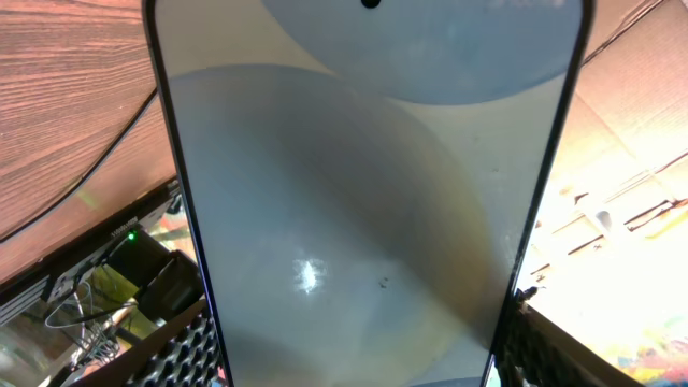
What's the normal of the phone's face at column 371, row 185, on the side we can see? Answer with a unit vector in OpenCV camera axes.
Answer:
x=0.01, y=0.43, z=-0.90
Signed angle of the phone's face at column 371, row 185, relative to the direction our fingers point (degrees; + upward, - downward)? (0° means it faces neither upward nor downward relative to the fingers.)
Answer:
1
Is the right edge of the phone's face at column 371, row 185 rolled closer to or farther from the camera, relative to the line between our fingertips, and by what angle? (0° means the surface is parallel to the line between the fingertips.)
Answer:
1 deg farther
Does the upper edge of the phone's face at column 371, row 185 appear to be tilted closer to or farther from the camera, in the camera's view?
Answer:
closer
